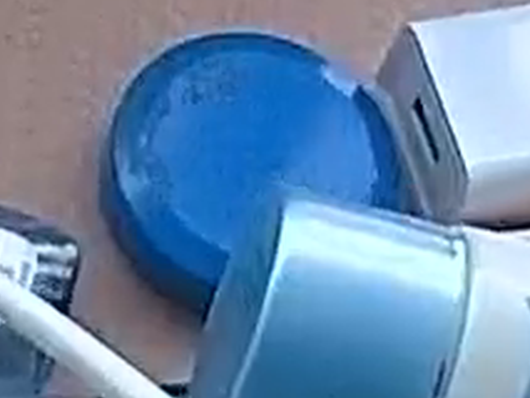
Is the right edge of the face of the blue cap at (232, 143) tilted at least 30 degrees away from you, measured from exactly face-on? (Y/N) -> N
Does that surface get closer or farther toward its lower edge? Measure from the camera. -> closer
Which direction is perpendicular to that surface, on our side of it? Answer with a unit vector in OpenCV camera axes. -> [0.23, -0.45, -0.86]
